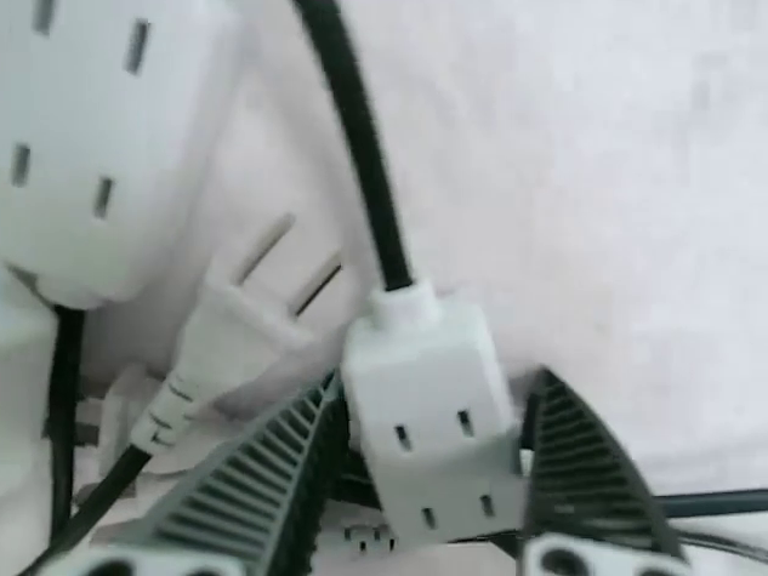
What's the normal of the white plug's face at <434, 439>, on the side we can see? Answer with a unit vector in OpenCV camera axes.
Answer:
(0.00, 0.43, -0.90)
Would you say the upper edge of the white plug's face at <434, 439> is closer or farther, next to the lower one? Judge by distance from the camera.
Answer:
closer
